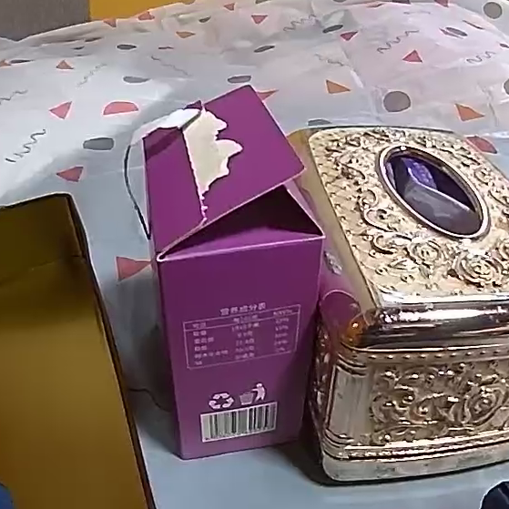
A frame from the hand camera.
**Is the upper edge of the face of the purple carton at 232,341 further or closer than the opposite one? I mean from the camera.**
Closer.

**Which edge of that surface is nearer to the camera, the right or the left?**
Left.

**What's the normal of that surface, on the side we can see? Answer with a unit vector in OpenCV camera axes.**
x=0.25, y=0.55, z=-0.80

